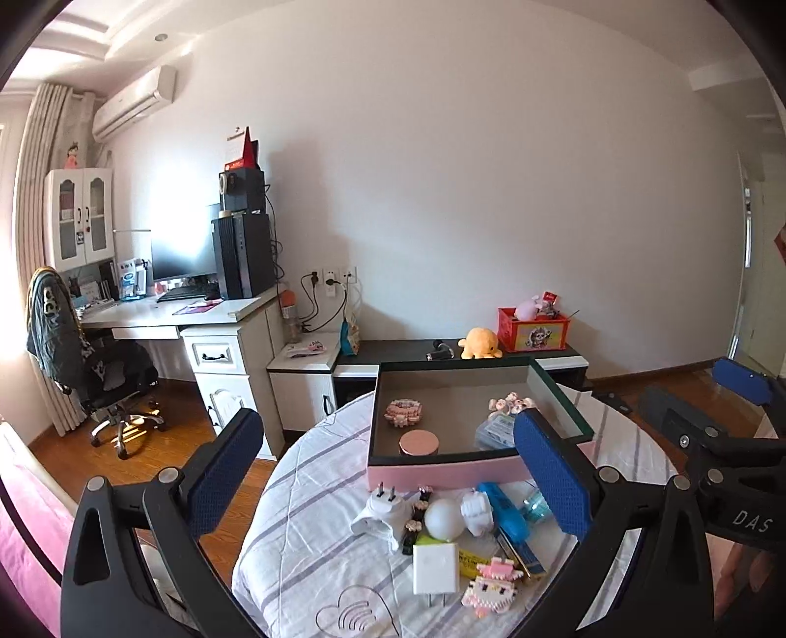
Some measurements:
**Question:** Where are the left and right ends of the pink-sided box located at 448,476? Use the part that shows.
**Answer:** 367,478 and 529,465

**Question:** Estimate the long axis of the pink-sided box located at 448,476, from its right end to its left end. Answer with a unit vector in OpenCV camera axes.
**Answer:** (-1.00, 0.03, 0.02)

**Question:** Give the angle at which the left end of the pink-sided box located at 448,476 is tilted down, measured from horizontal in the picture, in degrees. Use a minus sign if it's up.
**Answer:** 4

